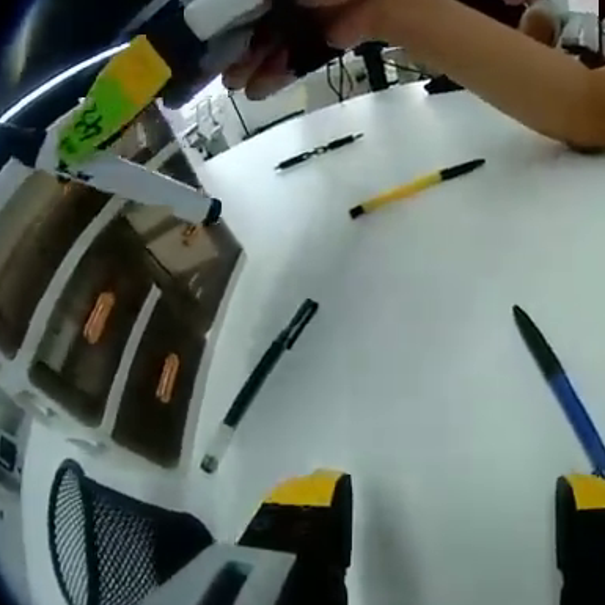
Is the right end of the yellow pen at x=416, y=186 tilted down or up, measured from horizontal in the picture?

Up

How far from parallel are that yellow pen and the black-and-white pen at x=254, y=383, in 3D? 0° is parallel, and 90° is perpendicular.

38°

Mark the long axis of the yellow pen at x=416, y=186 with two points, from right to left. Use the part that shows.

x=485, y=160 and x=350, y=215

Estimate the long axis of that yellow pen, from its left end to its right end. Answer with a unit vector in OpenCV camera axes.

[0.86, -0.44, -0.24]

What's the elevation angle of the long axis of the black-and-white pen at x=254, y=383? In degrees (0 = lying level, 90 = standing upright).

1°

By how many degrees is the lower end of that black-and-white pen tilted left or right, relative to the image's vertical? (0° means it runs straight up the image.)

Left by 33°

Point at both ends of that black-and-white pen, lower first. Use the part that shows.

x=204, y=470 and x=313, y=300

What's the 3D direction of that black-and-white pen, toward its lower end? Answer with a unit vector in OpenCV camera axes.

[-0.60, 0.75, -0.26]

